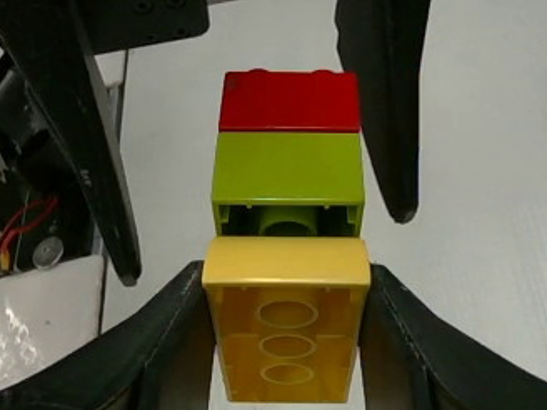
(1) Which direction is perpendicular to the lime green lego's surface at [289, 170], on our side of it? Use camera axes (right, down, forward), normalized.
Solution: [-0.02, -0.55, -0.84]
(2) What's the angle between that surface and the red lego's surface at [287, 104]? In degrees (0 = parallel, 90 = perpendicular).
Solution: 3 degrees.
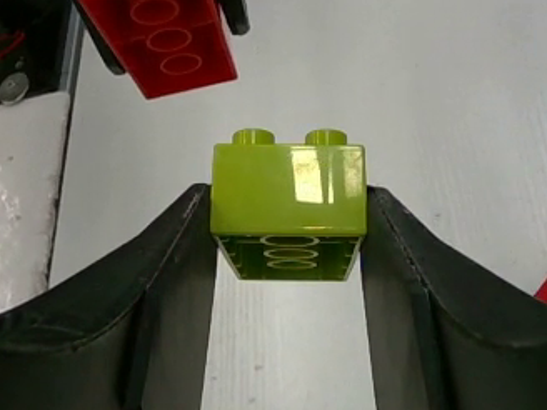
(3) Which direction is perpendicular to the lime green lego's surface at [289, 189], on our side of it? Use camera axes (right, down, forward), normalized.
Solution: [-0.07, -0.24, -0.97]
